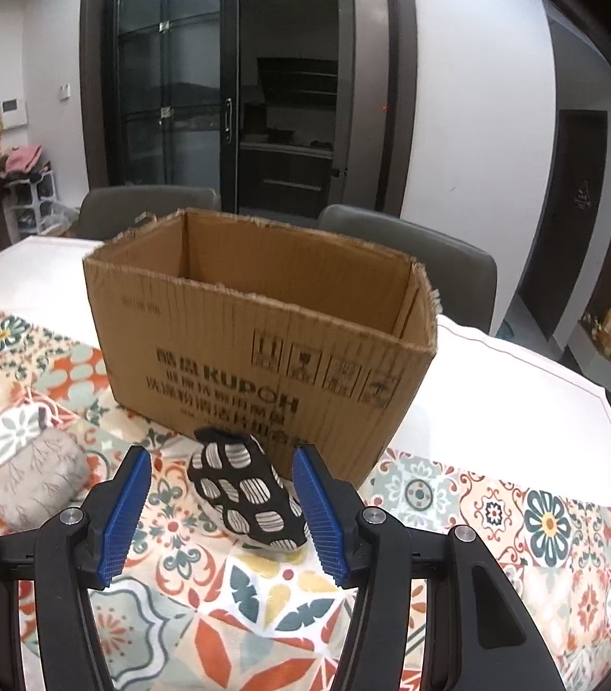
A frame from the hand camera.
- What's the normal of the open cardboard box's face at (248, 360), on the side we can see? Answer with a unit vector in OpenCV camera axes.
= [-0.28, 0.53, -0.80]
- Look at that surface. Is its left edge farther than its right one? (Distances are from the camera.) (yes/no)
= Yes
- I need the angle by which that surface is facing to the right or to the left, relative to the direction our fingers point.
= 30 deg left
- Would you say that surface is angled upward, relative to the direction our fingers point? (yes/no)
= No
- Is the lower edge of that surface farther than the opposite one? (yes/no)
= Yes
